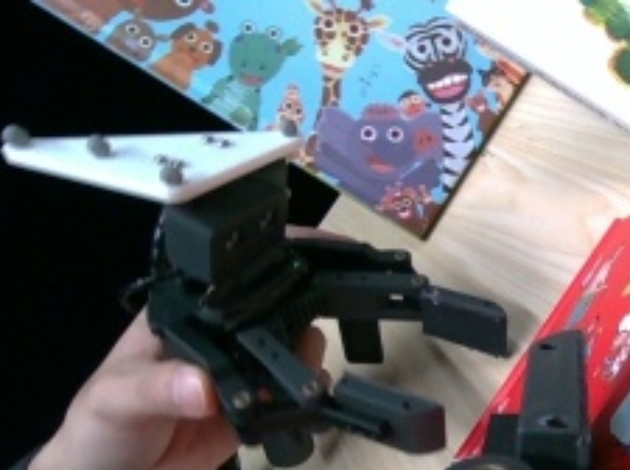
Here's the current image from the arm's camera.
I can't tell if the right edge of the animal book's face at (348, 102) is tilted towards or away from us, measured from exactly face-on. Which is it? towards
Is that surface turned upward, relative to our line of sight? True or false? true
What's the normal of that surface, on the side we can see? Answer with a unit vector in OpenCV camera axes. x=-0.20, y=-0.16, z=-0.97
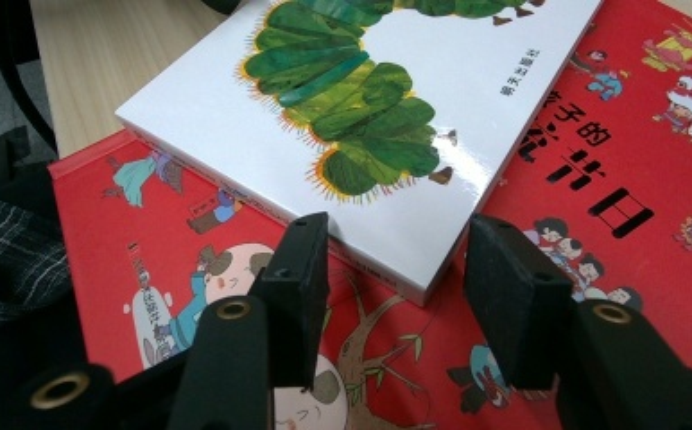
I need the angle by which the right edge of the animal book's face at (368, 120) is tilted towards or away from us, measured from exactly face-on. 6 degrees towards
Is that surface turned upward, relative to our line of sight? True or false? true
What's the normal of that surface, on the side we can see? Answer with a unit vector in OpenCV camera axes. x=-0.13, y=-0.49, z=-0.86
